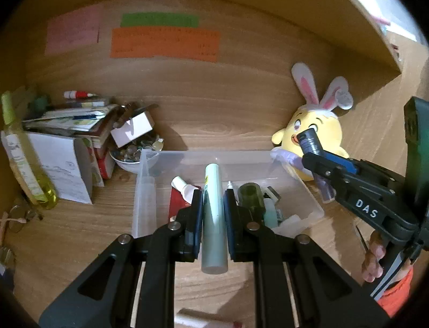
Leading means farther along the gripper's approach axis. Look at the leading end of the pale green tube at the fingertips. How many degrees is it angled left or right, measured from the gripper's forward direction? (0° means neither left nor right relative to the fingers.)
1° left.
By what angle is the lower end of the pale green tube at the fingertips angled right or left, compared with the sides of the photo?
2° right.
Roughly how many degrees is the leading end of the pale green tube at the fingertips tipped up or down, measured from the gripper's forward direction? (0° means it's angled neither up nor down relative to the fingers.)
19° up.
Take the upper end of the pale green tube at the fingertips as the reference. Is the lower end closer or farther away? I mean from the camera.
Closer.
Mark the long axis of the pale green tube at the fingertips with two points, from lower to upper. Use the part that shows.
(x=216, y=274) and (x=212, y=163)
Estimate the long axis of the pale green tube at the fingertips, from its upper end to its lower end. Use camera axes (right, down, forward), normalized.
x=0.02, y=0.62, z=-0.79
